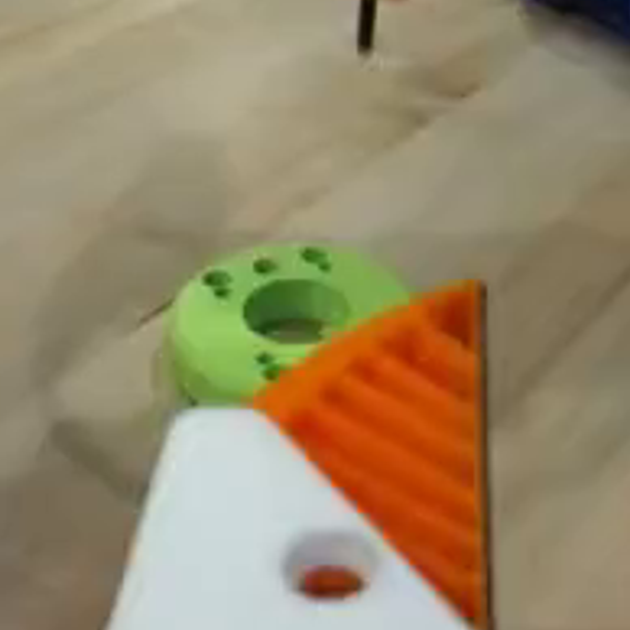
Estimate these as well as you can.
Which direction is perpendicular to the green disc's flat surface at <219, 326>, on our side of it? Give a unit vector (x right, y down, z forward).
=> x=-0.01, y=-0.78, z=-0.63
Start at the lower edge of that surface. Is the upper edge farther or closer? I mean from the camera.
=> Farther
